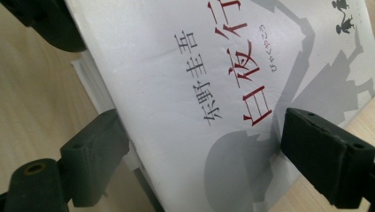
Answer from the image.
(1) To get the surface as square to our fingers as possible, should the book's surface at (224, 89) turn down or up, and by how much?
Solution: turn it down by 20°
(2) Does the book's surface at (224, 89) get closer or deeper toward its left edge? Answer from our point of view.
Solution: closer
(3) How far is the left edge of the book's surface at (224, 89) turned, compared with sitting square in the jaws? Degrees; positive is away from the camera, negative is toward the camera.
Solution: -25
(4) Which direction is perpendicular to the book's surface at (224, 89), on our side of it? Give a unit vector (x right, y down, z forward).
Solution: (0.42, -0.03, -0.90)
